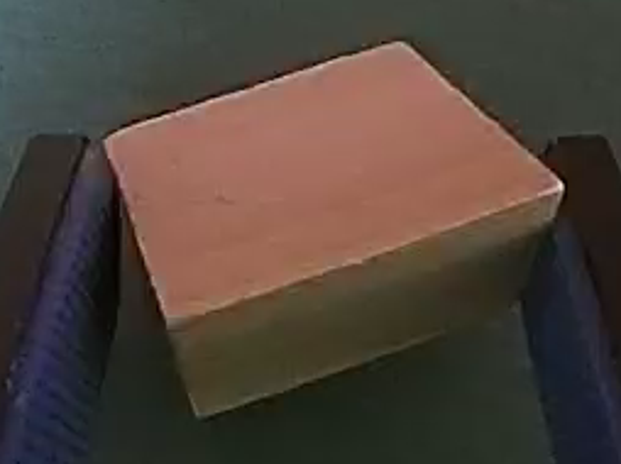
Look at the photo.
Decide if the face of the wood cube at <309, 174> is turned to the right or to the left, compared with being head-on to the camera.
Left.
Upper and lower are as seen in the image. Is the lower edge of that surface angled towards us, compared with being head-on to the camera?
Yes.
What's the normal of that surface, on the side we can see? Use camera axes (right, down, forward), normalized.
(-0.14, -0.75, -0.65)
